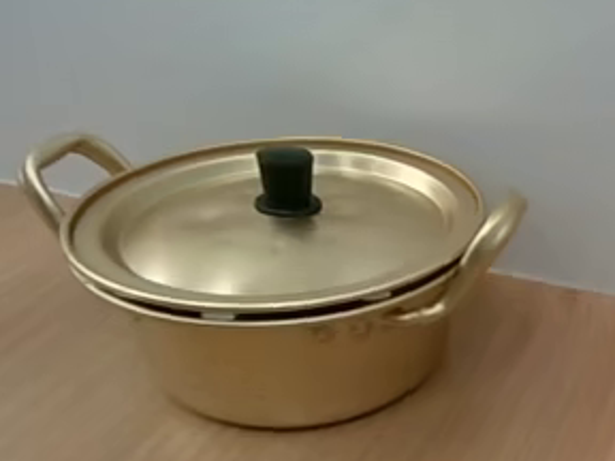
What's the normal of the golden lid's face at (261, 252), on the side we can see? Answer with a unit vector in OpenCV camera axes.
x=-0.11, y=-0.89, z=-0.43
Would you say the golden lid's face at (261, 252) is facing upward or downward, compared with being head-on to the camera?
up
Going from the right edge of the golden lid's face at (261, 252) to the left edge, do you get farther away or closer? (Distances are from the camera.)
farther away
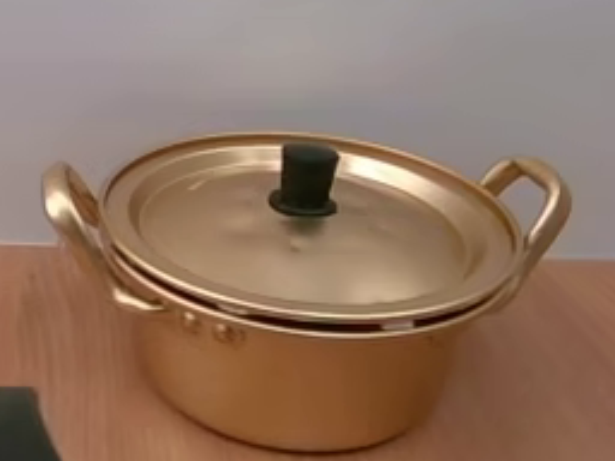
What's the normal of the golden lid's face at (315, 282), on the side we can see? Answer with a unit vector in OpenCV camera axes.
x=0.11, y=-0.89, z=-0.43
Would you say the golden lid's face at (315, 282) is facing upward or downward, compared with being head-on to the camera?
up
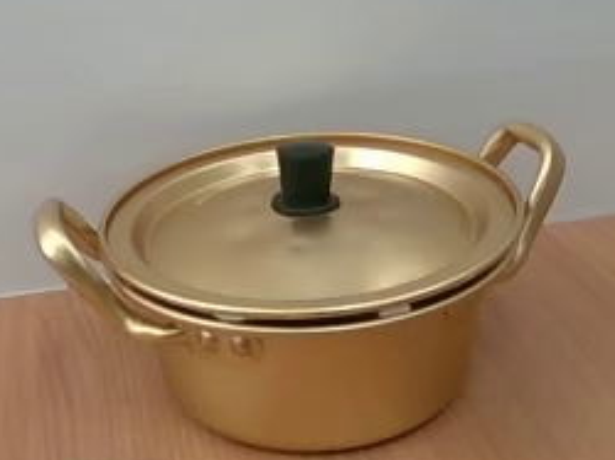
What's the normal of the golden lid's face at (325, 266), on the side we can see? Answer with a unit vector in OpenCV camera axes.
x=-0.06, y=-0.90, z=-0.43
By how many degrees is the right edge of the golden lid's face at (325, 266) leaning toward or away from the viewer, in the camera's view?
toward by 6 degrees
